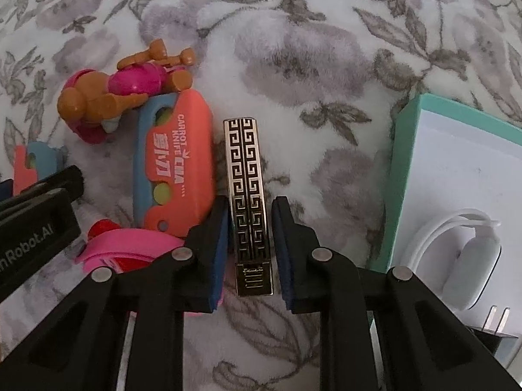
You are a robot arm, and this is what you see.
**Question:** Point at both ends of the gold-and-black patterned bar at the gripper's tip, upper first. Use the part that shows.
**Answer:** column 238, row 118 and column 256, row 296

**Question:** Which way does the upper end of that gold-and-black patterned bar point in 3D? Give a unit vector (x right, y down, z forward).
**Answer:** [-0.11, -0.99, 0.07]

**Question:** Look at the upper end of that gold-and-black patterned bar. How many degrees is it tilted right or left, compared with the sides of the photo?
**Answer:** 6 degrees left

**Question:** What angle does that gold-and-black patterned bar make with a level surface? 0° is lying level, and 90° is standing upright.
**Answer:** 1 degree

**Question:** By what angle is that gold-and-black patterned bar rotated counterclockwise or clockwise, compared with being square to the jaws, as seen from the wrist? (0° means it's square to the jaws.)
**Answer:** 7 degrees counterclockwise

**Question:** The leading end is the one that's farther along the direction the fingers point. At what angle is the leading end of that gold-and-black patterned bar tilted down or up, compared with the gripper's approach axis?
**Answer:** 58 degrees up

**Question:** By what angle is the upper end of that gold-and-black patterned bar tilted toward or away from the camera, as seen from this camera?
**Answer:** 2 degrees away

